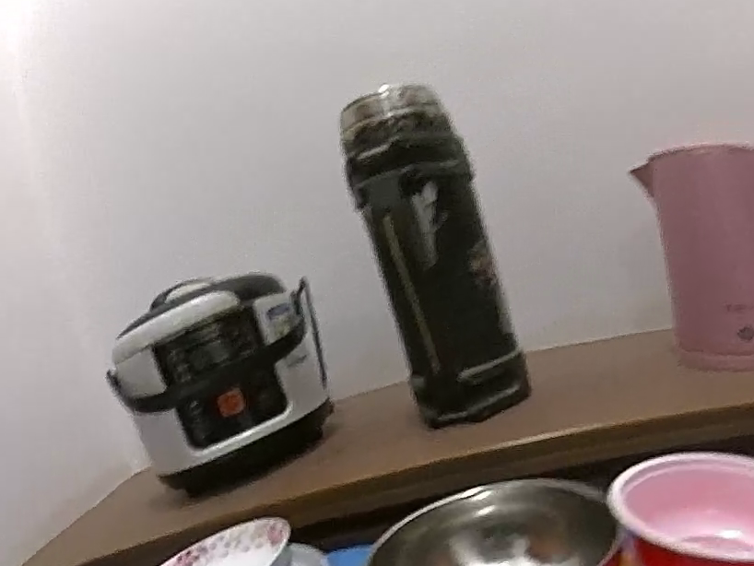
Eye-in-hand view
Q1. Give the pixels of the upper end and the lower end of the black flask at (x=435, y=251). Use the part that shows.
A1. (x=383, y=86) and (x=481, y=420)

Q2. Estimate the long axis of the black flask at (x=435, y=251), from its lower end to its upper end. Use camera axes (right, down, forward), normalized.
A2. [-0.29, -0.96, 0.04]

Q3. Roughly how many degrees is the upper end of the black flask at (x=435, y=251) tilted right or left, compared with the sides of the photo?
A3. 16 deg left

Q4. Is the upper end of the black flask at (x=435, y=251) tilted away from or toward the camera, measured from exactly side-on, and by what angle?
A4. 5 deg away

